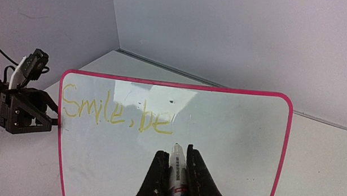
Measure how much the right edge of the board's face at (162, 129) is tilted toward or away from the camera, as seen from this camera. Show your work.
Normal (right, down, forward): (-0.19, 0.14, -0.97)
Result: Toward by 15°

